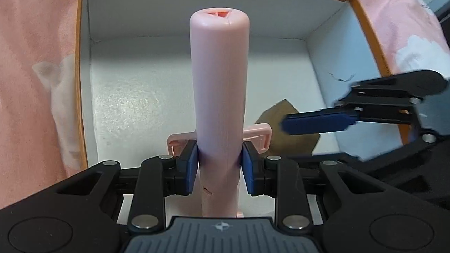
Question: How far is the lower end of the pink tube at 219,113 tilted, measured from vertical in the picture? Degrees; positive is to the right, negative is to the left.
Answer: 0

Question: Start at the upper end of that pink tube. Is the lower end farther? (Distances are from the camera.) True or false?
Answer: true

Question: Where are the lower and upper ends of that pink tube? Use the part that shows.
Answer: 220,217 and 219,8

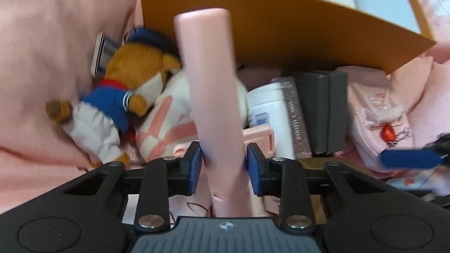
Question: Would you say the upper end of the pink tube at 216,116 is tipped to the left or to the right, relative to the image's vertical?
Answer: to the left

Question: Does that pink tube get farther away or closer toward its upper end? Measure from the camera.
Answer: closer

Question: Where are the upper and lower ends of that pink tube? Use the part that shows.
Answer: 201,10 and 234,221

